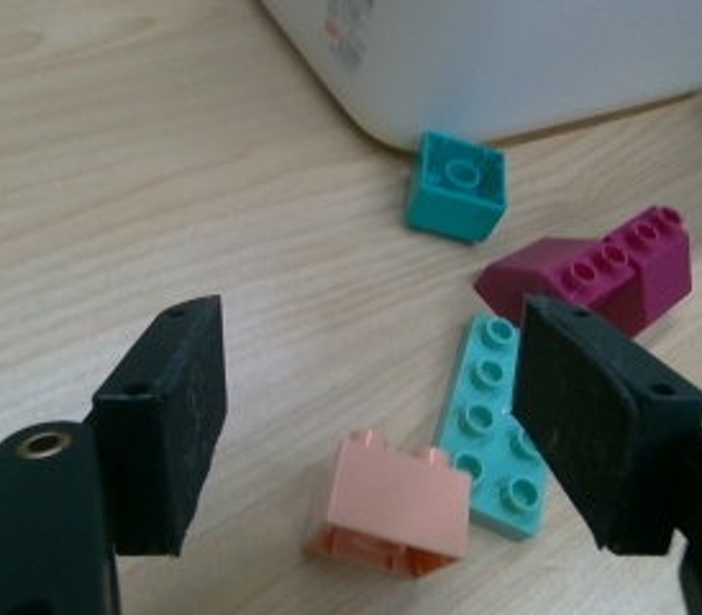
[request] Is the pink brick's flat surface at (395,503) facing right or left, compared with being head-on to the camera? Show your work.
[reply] Normal (right, down, forward): x=0.24, y=-0.53, z=-0.82
Result: Right.
